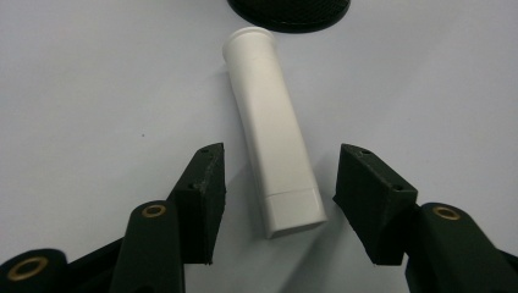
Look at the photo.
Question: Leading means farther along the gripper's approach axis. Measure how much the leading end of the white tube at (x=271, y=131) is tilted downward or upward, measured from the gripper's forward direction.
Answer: Upward by 48°

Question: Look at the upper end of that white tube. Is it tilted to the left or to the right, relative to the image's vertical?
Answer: To the left

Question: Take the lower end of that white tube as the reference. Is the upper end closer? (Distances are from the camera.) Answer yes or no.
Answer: No

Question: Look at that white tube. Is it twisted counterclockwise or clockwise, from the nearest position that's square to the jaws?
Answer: Counterclockwise

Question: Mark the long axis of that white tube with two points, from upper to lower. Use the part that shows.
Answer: (x=241, y=29) and (x=300, y=230)

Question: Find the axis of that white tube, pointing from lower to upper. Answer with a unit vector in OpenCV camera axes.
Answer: (-0.23, -0.89, 0.40)

